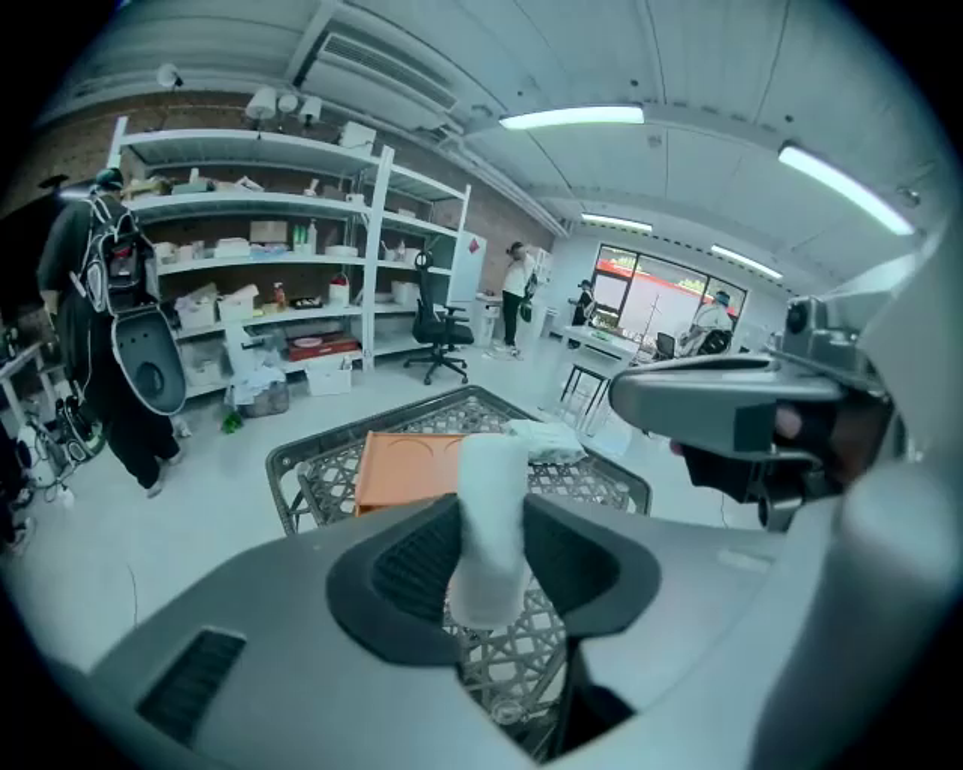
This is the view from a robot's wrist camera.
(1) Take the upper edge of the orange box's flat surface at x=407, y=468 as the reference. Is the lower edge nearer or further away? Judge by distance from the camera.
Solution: Nearer
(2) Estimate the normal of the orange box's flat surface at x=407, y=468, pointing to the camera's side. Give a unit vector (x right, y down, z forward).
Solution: (0.23, -0.85, -0.48)
